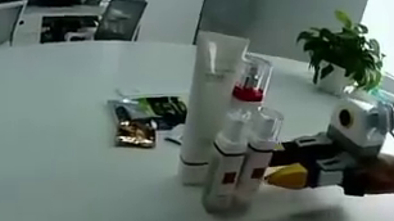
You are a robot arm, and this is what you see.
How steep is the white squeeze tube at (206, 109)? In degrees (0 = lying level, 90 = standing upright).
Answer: 88 degrees
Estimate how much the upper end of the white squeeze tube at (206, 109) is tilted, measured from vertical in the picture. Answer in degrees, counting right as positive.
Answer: 14
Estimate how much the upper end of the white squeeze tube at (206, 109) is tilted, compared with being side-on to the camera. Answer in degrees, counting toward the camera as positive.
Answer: 21
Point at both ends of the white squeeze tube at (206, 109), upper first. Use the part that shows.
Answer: (226, 33) and (188, 185)
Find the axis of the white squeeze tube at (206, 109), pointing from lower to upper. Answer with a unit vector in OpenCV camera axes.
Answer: x=0.21, y=-0.91, z=-0.35
